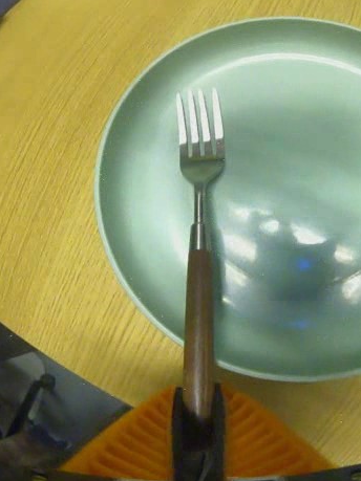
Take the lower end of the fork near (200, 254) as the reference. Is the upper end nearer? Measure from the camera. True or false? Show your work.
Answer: Ends: upper (201, 88); lower (197, 420)
Axis, lower to upper (right, down, forward): [0.03, -0.93, 0.37]
Result: false
